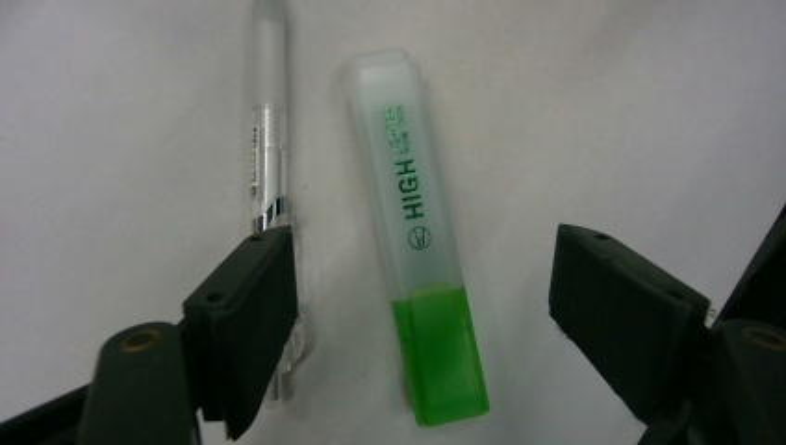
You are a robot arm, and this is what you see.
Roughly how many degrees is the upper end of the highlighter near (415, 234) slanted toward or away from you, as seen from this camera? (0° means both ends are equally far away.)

3 degrees away from me

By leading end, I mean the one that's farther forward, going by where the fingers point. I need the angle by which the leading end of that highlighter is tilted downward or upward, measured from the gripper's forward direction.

67 degrees upward

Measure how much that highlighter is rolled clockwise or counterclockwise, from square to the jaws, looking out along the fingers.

12 degrees counterclockwise

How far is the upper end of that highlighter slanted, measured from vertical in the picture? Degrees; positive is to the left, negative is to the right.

11

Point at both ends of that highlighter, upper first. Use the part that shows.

(379, 52) and (452, 421)

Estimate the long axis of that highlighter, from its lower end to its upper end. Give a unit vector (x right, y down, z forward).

(-0.19, -0.98, 0.09)

